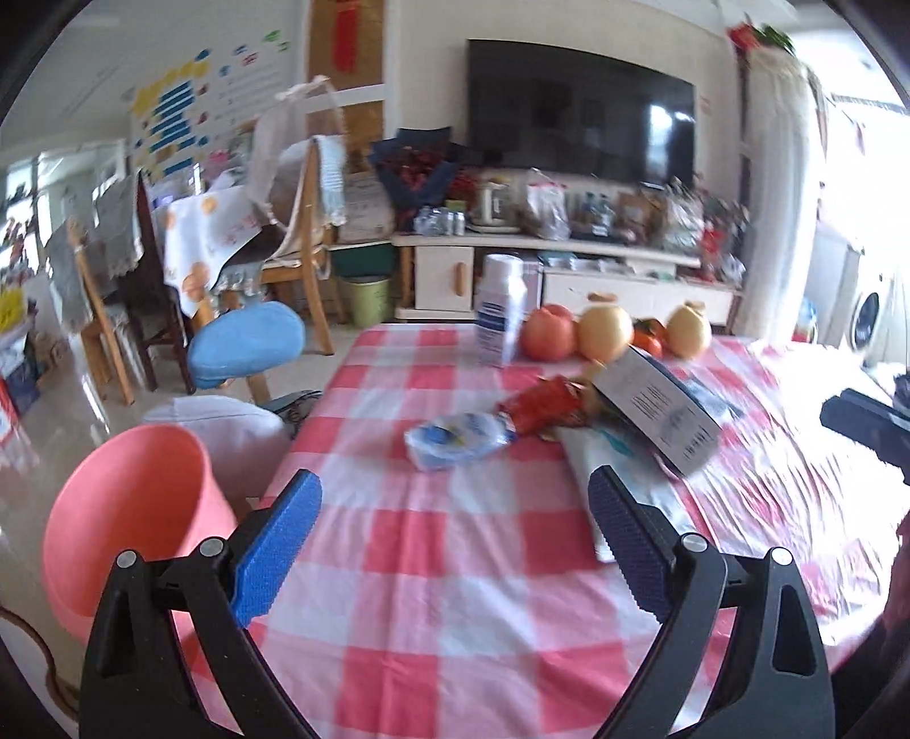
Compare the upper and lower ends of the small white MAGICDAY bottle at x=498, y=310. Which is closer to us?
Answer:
Upper.
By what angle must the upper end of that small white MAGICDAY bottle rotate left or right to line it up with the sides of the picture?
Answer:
Turn it left by 6 degrees.
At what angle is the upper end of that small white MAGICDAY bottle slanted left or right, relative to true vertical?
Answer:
Right by 3 degrees.
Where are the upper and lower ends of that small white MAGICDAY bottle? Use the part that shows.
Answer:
x=504, y=254 and x=492, y=365
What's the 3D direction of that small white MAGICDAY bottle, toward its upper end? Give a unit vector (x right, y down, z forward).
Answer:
x=0.06, y=-0.89, z=-0.45
